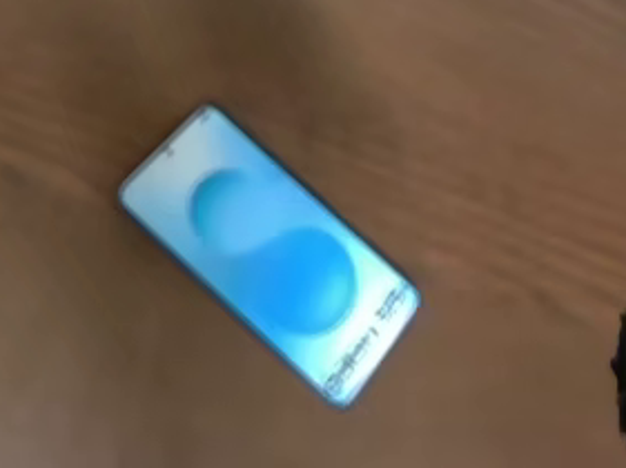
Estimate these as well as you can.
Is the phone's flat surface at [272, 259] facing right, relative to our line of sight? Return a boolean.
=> True
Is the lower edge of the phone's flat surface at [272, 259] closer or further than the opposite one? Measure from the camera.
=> Closer
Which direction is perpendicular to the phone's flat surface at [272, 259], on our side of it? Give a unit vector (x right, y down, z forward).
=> x=0.27, y=-0.19, z=-0.94
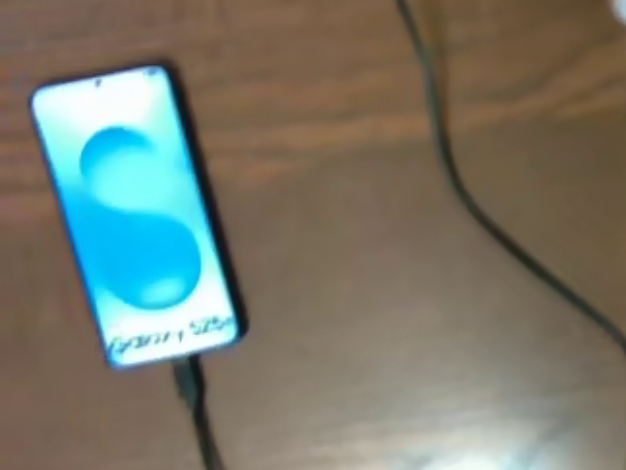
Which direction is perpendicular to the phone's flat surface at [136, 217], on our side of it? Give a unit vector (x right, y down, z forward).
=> x=-0.34, y=0.00, z=-0.94
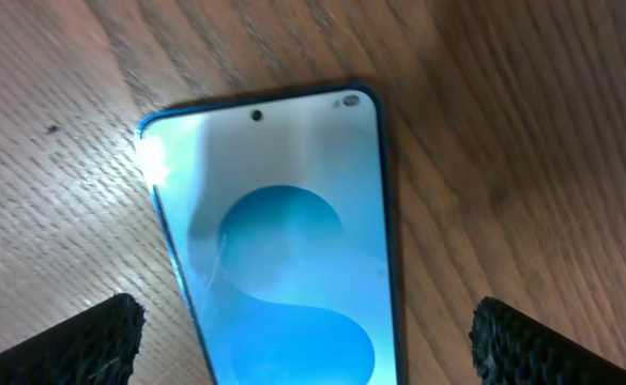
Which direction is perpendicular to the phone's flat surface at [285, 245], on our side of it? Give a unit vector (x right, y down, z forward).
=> x=0.07, y=0.32, z=-0.94
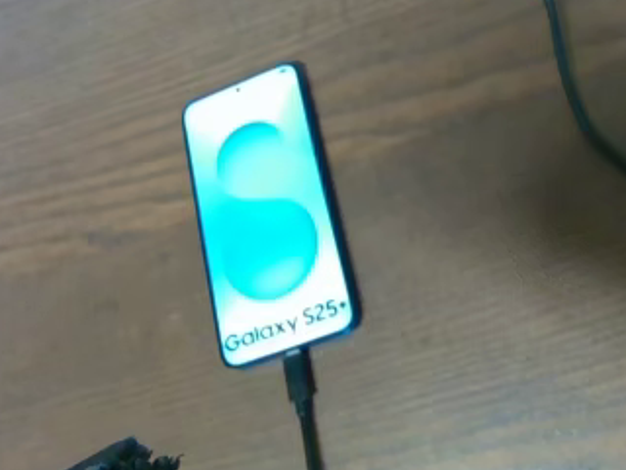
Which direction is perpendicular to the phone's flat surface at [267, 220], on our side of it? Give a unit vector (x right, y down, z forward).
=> x=-0.41, y=-0.28, z=-0.87
